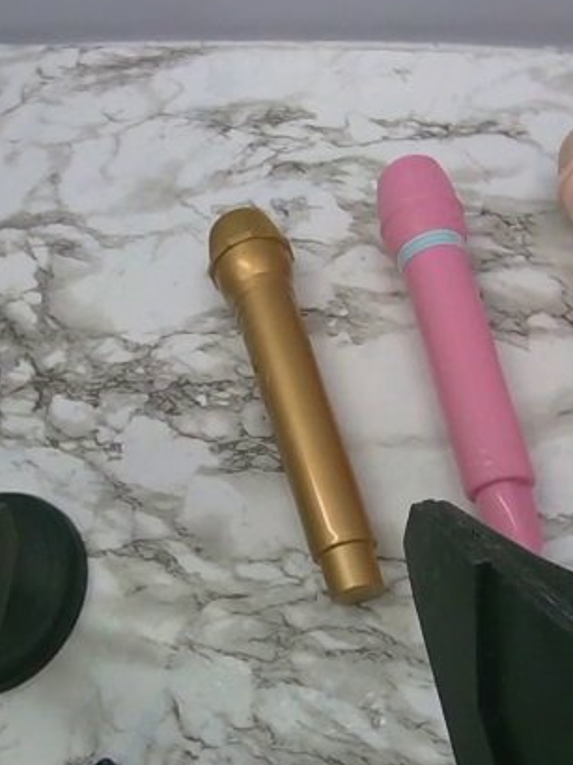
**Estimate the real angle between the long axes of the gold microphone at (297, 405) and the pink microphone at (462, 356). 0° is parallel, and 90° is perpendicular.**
7 degrees.

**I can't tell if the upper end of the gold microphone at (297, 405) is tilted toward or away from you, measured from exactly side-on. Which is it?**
Away.

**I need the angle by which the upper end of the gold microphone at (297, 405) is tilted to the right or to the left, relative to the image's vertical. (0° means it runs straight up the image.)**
18 degrees left.

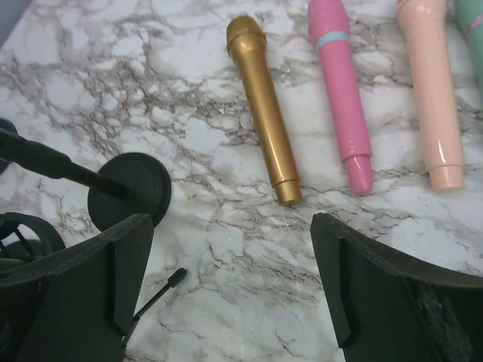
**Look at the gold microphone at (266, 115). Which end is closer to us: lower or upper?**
Lower.

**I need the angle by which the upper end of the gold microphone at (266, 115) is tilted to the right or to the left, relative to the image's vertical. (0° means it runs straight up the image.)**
15 degrees left.

